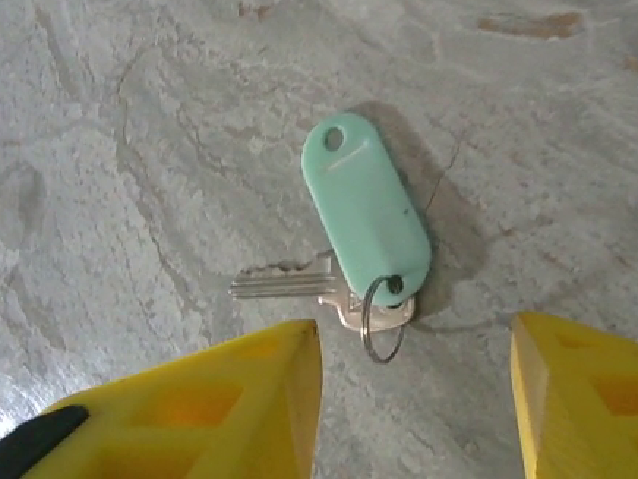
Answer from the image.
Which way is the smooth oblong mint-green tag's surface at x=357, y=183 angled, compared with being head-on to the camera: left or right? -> left
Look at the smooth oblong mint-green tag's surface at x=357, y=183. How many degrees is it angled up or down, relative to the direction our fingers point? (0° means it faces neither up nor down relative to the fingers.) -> 40 deg up
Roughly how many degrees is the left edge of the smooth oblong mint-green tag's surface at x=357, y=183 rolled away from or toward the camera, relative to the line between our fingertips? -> 23 deg away from the camera
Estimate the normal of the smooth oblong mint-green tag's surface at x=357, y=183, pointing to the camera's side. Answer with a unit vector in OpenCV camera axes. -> (-0.54, -0.05, -0.84)
